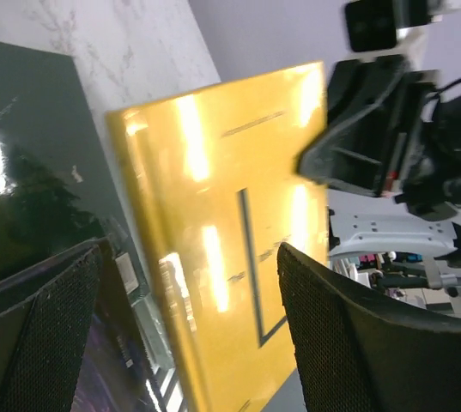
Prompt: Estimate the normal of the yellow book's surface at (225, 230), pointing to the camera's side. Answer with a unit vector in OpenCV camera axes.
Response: x=0.72, y=0.19, z=-0.66

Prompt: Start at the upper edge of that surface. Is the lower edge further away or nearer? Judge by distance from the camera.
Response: Further away.

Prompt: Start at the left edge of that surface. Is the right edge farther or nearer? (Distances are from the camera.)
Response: Farther.

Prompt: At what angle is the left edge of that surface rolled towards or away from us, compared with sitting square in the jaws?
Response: Towards by 40 degrees.

